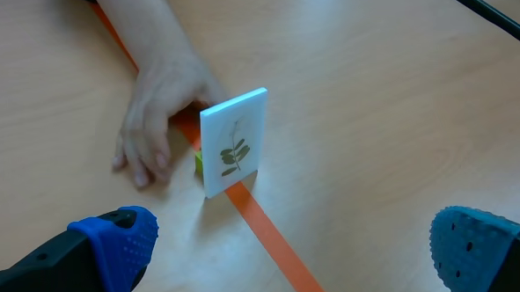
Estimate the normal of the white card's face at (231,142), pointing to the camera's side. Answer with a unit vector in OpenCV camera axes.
[0.62, 0.55, -0.56]
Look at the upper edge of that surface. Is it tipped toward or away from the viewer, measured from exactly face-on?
Toward
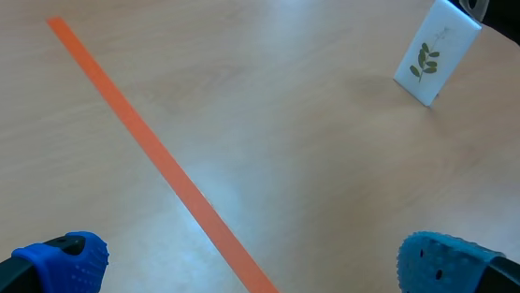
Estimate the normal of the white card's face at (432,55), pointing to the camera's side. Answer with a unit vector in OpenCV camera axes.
[-0.81, 0.32, -0.49]
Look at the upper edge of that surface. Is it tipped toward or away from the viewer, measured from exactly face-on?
Toward
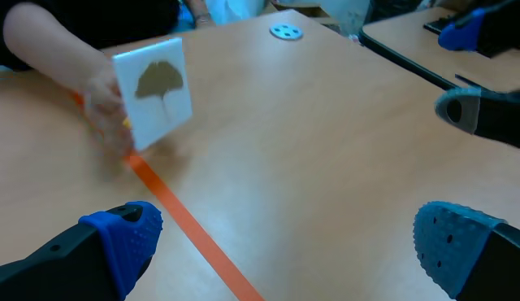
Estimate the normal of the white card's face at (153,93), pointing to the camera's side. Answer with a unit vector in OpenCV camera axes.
[0.83, 0.31, -0.46]
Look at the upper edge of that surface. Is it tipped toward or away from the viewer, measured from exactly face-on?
Toward
